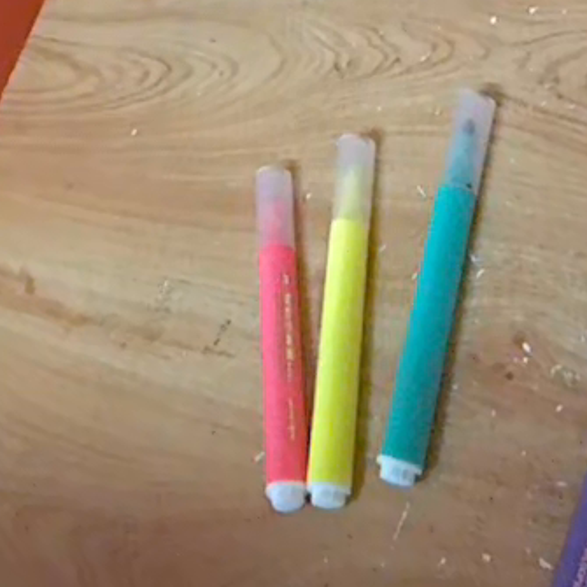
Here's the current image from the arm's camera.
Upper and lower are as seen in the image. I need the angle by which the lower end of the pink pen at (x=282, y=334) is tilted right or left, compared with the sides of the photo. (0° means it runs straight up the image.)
2 degrees right
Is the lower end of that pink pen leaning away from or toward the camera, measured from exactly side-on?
toward
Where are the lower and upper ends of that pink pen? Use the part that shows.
(x=289, y=511) and (x=275, y=166)
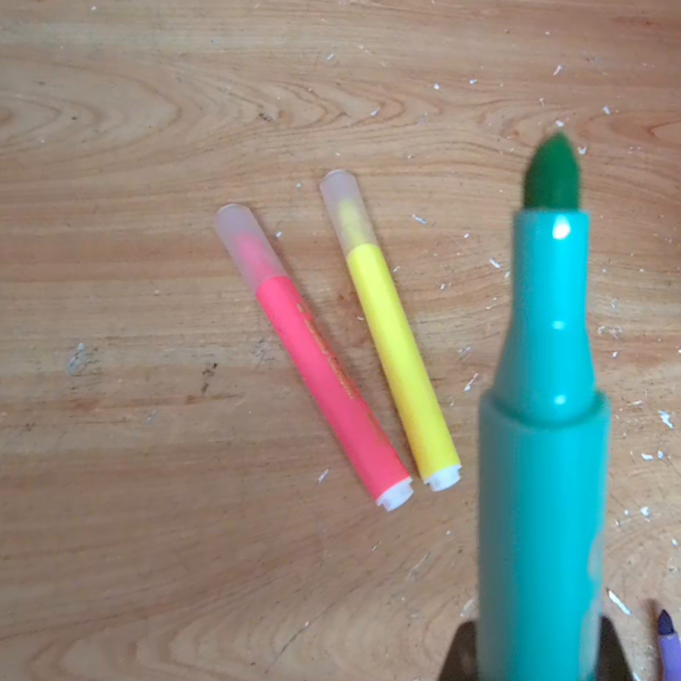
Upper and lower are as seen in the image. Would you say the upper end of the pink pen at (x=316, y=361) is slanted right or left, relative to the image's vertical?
left
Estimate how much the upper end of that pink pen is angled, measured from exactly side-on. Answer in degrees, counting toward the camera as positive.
-23
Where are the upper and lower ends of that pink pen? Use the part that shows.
(x=224, y=206) and (x=401, y=504)
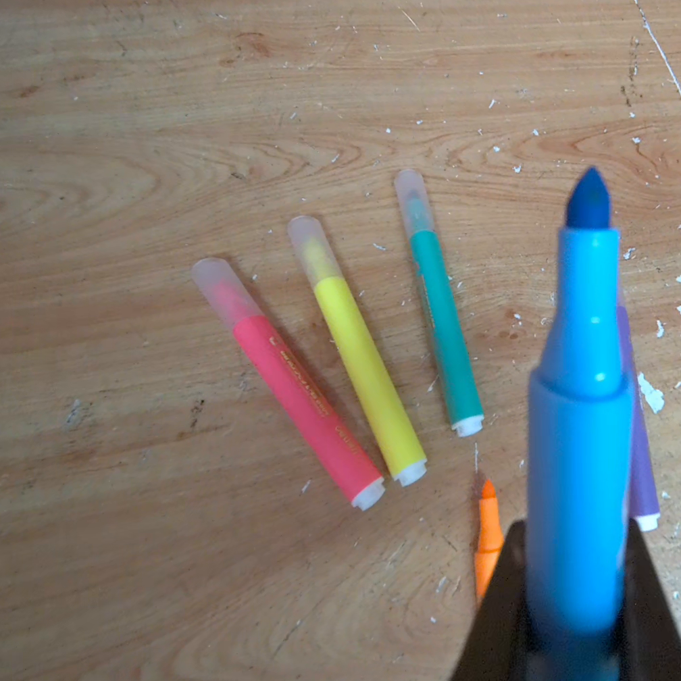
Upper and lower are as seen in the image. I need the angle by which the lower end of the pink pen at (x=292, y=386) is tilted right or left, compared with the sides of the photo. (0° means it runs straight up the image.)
35 degrees right
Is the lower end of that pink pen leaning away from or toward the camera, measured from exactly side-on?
toward
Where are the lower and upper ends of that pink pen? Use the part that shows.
(x=374, y=502) and (x=202, y=259)
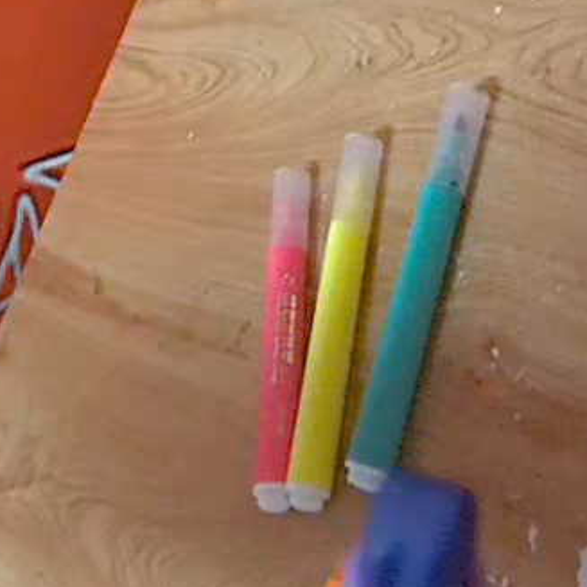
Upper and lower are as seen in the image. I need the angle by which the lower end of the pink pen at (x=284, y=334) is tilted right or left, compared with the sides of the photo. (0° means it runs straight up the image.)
4 degrees left
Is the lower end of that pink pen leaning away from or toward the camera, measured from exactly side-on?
toward
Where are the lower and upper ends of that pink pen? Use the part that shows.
(x=272, y=511) and (x=296, y=167)
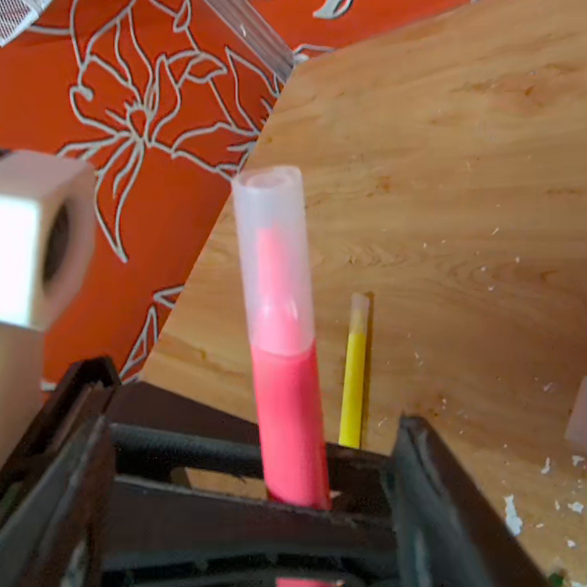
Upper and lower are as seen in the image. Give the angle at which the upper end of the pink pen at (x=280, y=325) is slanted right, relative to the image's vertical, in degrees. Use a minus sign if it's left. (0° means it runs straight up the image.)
-6
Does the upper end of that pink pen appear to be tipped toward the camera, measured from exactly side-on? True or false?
true
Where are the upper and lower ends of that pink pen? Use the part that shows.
(x=264, y=168) and (x=299, y=512)
